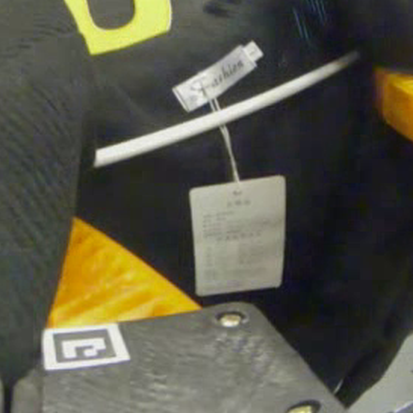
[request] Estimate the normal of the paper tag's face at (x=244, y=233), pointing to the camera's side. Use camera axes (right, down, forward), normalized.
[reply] [0.19, 0.35, -0.92]
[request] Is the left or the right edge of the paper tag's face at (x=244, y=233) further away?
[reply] the right edge
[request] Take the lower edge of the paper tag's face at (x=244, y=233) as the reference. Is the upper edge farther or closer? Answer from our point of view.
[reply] closer
